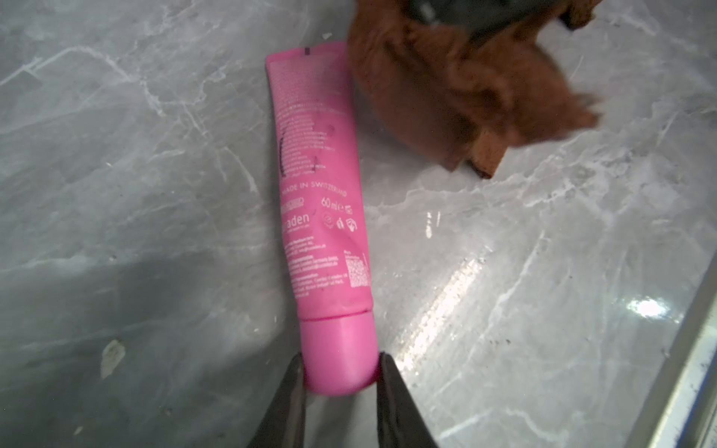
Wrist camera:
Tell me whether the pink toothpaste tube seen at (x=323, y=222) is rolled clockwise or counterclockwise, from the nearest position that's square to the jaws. CCW.
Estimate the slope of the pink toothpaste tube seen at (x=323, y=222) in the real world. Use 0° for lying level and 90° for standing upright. 4°.
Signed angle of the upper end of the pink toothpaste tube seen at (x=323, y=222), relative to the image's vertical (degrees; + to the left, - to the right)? 7
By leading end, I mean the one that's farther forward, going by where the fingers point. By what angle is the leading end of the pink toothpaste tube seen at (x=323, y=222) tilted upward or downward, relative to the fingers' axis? 48° up.
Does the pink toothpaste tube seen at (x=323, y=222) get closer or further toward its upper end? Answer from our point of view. Further.
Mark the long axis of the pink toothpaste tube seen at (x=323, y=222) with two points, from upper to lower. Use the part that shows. (x=302, y=44) and (x=342, y=395)
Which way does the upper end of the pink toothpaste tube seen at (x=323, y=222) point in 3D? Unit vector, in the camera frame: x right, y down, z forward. x=-0.15, y=-0.95, z=0.26
